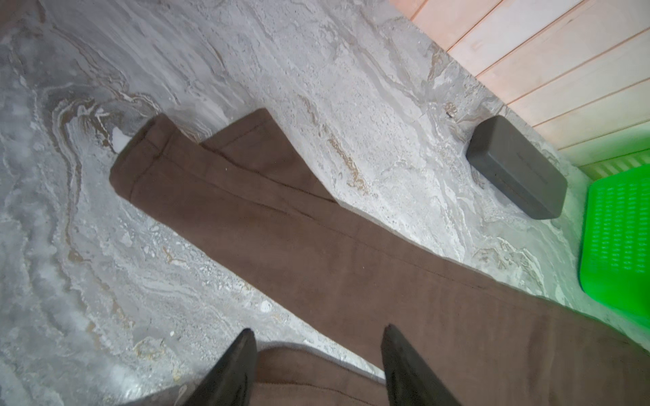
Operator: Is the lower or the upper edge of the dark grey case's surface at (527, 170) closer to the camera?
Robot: Lower
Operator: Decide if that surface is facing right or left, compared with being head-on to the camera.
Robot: Right
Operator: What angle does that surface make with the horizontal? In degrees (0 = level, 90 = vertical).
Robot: 2°
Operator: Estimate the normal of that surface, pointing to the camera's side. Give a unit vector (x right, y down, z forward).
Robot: (0.33, -0.09, -0.94)
